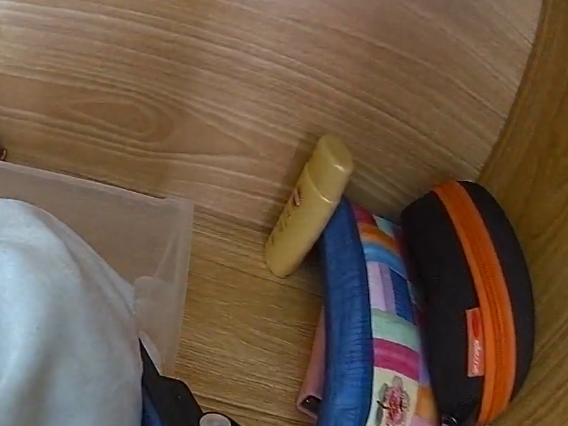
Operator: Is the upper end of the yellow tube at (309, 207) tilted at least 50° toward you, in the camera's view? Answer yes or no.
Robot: no
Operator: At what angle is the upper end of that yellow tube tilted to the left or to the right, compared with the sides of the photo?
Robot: right by 27°
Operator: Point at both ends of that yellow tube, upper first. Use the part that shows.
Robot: (341, 139) and (271, 273)
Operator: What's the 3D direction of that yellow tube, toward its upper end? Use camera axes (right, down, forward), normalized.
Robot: (0.42, -0.75, -0.51)
